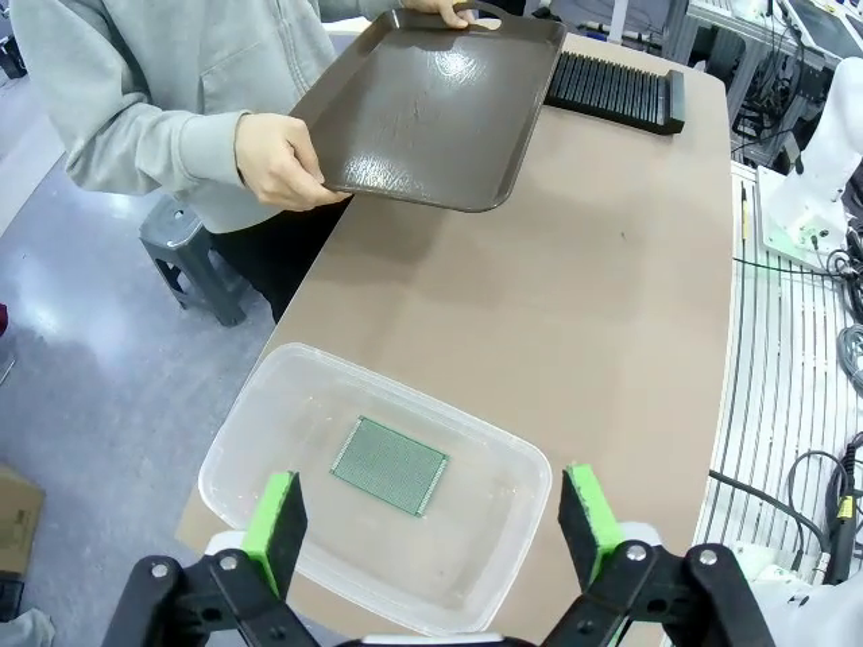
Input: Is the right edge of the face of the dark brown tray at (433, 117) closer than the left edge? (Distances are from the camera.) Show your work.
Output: Normal (right, down, forward): x=-0.17, y=-0.45, z=-0.88
Result: Yes.
